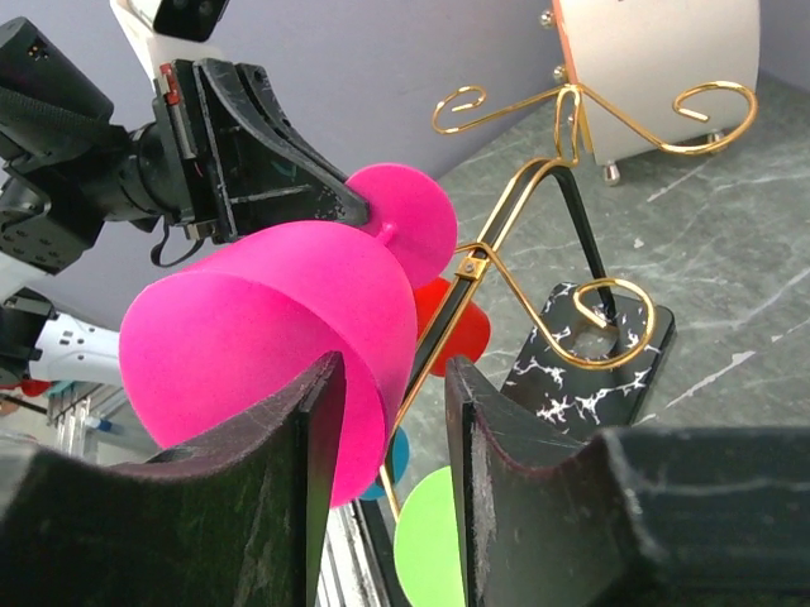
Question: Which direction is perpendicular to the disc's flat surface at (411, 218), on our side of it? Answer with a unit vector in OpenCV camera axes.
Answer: [-0.06, 0.49, -0.87]

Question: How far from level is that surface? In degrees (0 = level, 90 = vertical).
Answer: 64 deg

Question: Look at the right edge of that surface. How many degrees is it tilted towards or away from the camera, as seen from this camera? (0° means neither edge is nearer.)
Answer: Towards by 3 deg

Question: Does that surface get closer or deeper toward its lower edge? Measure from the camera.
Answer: Deeper

